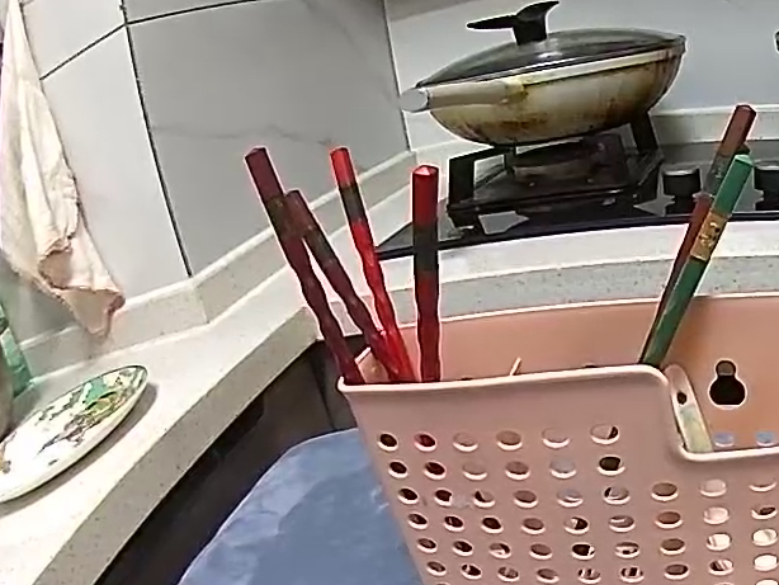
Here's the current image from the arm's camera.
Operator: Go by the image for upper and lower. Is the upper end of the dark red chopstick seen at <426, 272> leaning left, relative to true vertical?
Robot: no
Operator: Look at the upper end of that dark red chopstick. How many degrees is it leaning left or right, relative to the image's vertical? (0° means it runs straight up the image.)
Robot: 2 degrees left
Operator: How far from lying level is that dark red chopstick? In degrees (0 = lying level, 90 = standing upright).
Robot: 71 degrees
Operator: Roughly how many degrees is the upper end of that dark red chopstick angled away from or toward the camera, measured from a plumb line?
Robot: 17 degrees toward the camera
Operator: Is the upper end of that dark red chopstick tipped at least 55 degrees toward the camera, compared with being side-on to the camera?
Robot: no
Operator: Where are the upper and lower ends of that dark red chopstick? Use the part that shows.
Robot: <424, 164> and <431, 380>
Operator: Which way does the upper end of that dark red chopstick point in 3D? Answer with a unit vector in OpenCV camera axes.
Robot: x=-0.09, y=-0.83, z=-0.55
